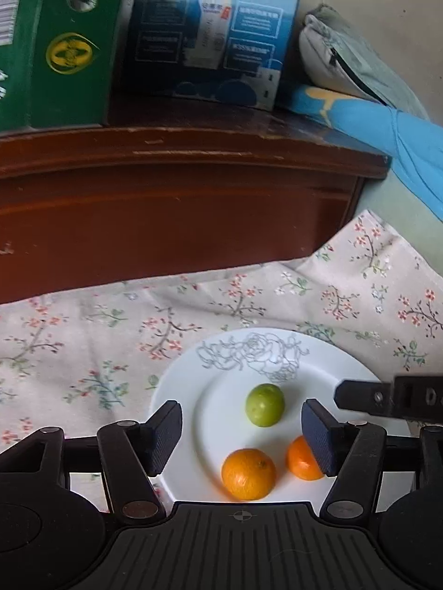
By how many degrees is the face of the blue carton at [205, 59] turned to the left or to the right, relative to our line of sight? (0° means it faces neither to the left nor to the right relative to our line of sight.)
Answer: 6° left
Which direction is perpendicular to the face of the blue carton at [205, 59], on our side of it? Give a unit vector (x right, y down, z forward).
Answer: [-0.06, 0.60, -0.80]
